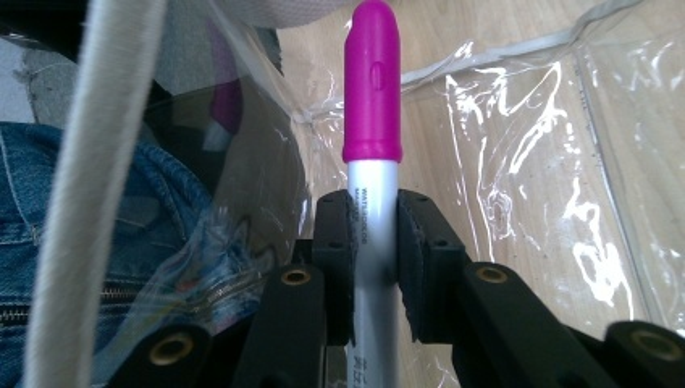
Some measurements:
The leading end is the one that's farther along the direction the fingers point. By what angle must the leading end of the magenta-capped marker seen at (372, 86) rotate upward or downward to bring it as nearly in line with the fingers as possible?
turn it downward by 69 deg
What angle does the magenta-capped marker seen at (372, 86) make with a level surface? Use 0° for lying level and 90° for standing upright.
0 deg
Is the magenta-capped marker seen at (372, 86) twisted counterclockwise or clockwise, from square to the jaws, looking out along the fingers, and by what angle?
0 deg
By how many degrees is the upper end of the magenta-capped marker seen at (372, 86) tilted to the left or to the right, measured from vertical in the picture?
0 deg
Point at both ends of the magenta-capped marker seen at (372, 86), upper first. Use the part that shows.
(372, 0) and (372, 162)
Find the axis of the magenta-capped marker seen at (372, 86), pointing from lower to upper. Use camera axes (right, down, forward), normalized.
[0.00, -1.00, 0.05]
